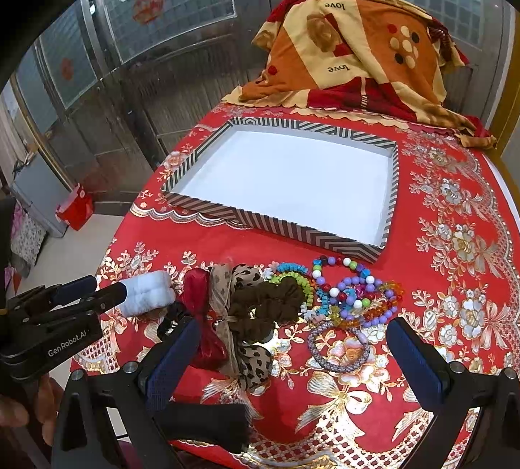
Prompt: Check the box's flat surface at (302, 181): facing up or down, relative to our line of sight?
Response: up

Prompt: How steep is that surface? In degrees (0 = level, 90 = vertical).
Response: 1°

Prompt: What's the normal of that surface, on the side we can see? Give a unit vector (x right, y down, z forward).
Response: x=-0.19, y=-0.55, z=-0.81

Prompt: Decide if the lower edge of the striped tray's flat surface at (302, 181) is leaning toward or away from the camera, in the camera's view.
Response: toward

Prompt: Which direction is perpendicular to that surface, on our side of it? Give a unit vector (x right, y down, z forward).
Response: x=-0.19, y=-0.55, z=-0.81

